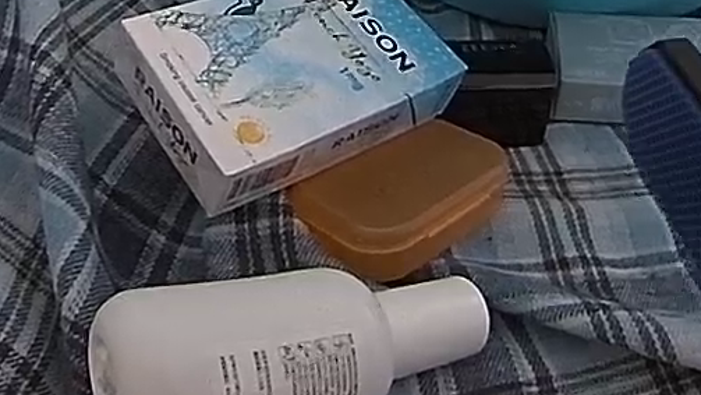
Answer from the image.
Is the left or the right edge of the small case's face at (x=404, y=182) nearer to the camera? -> the left edge
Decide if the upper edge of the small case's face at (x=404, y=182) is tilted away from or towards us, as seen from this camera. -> away
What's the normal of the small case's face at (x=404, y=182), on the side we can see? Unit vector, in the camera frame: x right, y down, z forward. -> x=0.10, y=-0.72, z=-0.69
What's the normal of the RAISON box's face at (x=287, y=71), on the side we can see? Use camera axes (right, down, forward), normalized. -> x=0.31, y=-0.53, z=-0.79
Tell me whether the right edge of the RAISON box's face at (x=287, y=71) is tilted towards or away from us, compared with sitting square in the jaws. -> away
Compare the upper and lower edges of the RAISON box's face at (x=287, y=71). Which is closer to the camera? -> the lower edge
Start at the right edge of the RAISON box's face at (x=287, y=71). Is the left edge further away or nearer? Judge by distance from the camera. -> nearer
